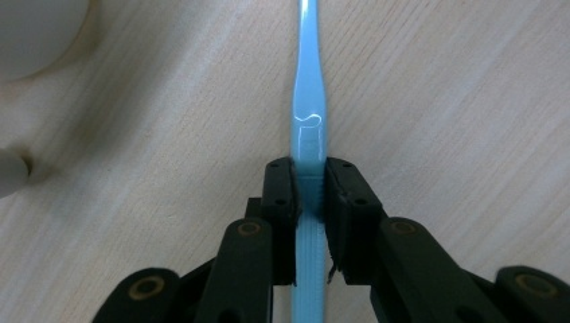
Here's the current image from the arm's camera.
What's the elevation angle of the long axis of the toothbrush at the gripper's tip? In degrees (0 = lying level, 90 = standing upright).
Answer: 2°
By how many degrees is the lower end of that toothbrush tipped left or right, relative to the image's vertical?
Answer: right by 1°
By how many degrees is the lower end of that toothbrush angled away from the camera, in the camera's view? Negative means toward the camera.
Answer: 11
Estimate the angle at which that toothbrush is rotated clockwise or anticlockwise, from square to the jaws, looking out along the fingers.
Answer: anticlockwise by 2°
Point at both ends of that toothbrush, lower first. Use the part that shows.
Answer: [312, 322] and [307, 0]
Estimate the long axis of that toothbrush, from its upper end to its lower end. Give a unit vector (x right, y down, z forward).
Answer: x=0.03, y=0.99, z=0.15
